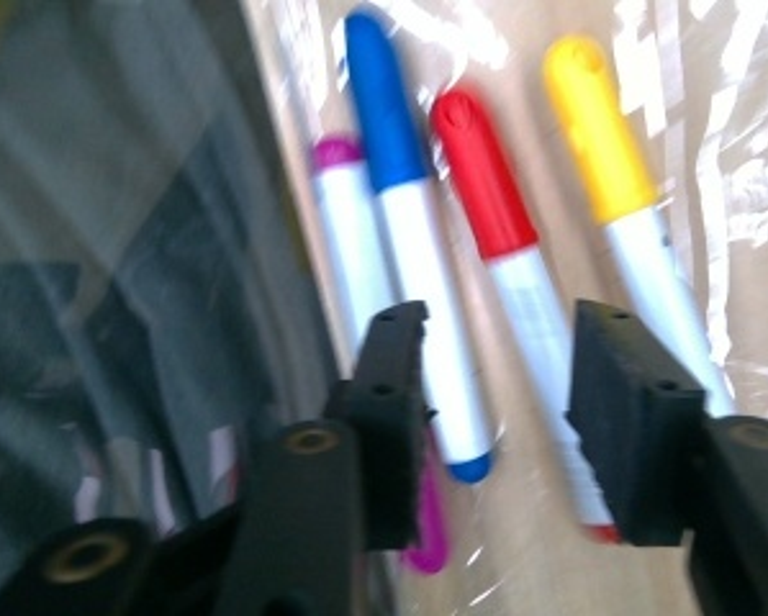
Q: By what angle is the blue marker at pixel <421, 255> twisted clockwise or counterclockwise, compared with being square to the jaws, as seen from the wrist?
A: Counterclockwise by 15 deg
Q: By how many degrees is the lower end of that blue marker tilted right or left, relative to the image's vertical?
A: Right by 15 deg
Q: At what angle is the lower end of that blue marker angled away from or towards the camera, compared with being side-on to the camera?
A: Away from the camera by 4 deg
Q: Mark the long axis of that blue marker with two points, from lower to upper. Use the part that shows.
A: <479, 480> and <357, 11>
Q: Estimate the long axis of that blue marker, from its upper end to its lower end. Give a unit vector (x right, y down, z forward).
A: [0.26, 0.96, 0.13]
